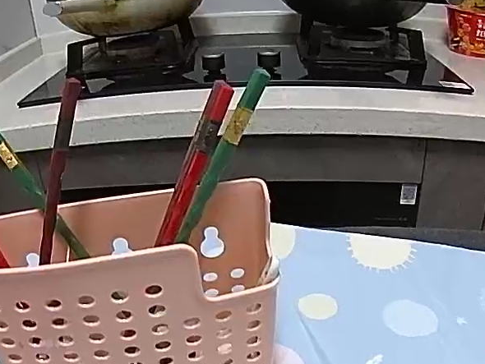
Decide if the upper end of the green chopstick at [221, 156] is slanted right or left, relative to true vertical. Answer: right
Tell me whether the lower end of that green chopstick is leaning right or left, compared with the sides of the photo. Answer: left
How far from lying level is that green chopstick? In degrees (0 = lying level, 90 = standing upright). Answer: 62 degrees
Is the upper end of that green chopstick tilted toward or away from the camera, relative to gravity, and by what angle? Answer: away by 4 degrees
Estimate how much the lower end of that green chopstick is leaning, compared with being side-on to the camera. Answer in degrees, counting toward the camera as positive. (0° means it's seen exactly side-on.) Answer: -19
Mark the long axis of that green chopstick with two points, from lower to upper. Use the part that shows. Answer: [179, 245] and [264, 69]
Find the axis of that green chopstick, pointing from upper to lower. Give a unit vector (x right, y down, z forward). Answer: [-0.43, 0.84, 0.34]
